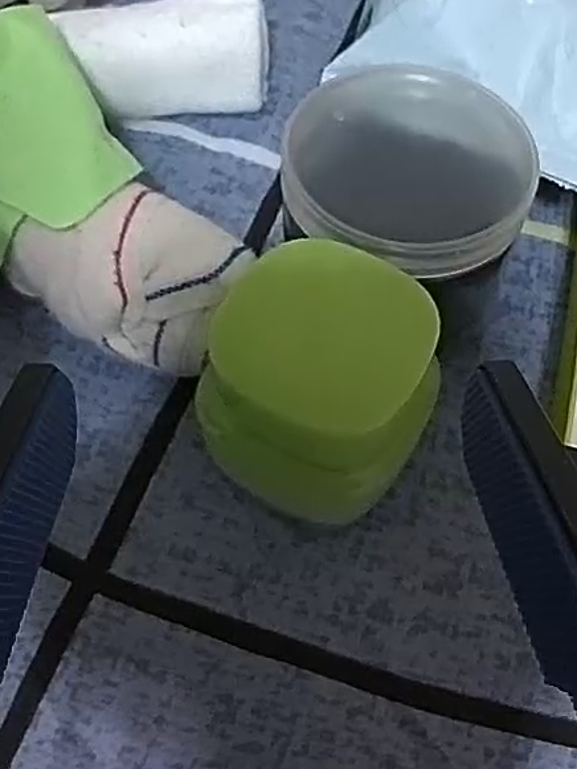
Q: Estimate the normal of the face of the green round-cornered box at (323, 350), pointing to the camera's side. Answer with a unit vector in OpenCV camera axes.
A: (-0.01, -0.46, -0.89)
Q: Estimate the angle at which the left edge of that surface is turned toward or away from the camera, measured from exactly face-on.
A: toward the camera by 2 degrees
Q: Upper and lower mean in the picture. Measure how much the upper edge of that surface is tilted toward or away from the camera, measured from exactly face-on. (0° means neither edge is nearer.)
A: away from the camera by 30 degrees
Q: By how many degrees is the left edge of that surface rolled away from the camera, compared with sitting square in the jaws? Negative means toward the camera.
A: 2
